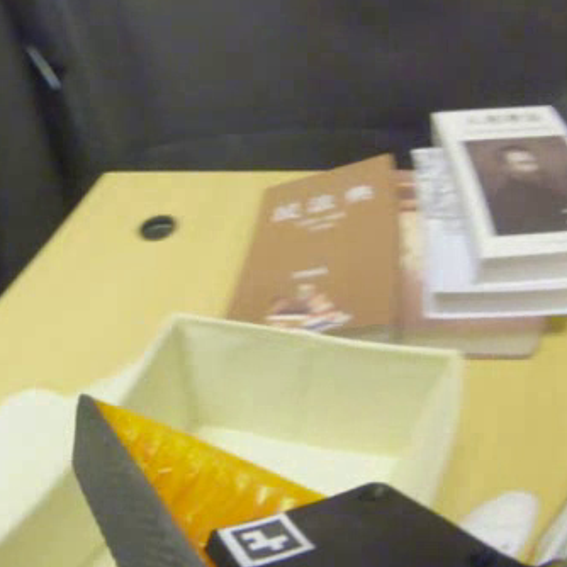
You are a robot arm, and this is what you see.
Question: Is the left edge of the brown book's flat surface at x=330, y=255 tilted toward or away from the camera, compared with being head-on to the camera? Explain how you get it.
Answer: Normal (right, down, forward): x=-0.34, y=-0.72, z=-0.61
Result: Away.

